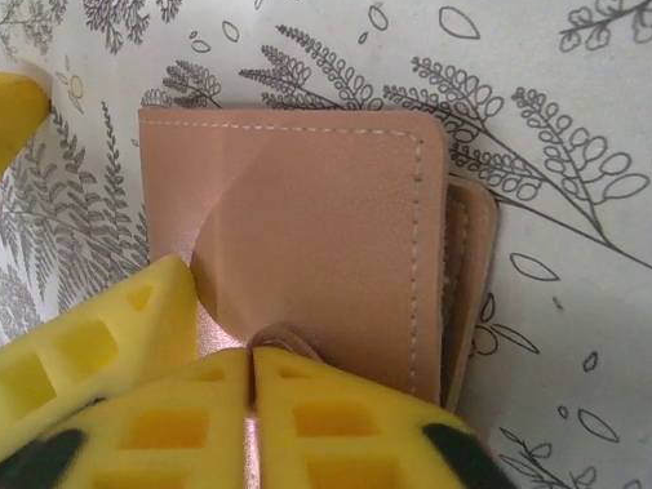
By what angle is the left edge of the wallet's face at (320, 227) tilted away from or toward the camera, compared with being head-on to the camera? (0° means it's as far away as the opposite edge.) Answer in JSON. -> {"direction": "away", "degrees": 37}
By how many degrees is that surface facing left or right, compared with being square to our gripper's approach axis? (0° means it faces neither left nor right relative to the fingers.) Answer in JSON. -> {"direction": "left", "degrees": 45}
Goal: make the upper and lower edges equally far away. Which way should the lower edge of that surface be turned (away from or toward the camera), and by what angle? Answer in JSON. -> {"turn": "toward", "degrees": 17}
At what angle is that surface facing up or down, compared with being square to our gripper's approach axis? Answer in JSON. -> {"direction": "up", "degrees": 12}
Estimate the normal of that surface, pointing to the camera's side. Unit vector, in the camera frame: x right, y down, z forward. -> (-0.58, 0.26, -0.77)
